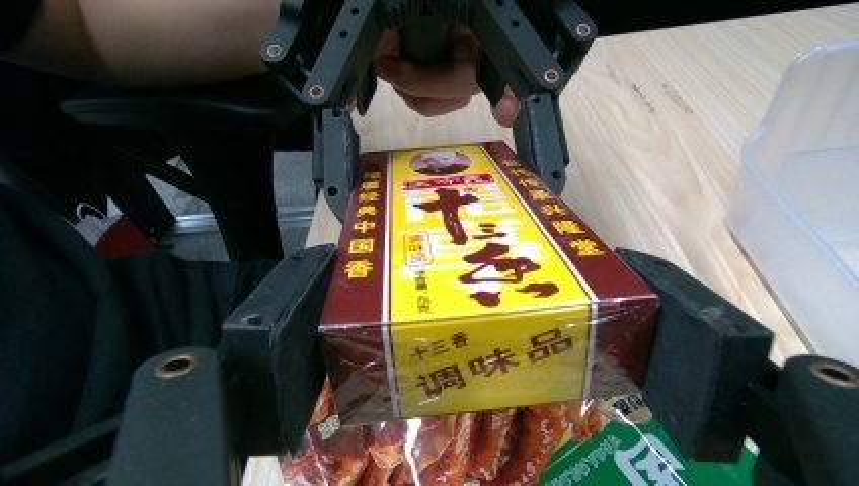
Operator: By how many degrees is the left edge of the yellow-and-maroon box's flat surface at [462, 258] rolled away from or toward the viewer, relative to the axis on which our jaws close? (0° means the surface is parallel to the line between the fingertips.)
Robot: away from the viewer by 3 degrees
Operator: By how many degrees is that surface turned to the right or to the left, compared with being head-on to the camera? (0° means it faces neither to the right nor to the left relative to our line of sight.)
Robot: 0 degrees
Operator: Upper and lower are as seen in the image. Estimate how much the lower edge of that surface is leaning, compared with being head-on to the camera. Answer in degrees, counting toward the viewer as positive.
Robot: 57
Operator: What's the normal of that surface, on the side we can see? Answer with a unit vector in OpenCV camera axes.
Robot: [-0.04, -0.86, -0.51]
